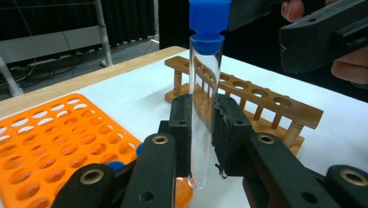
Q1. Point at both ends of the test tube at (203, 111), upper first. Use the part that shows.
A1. (208, 35) and (197, 188)

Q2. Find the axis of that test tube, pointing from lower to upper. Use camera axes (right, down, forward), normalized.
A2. [0.01, -0.86, -0.51]

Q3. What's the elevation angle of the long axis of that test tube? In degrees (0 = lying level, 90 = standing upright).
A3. 84°

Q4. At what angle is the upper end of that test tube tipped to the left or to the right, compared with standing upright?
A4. 3° to the left

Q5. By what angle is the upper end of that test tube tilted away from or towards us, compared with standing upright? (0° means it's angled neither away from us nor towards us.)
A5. 5° away from us

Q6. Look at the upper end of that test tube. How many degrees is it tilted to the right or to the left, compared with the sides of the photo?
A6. 4° to the right

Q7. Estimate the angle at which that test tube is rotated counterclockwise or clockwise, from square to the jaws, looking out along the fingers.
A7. 0°

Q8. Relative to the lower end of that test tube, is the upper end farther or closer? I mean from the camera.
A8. closer

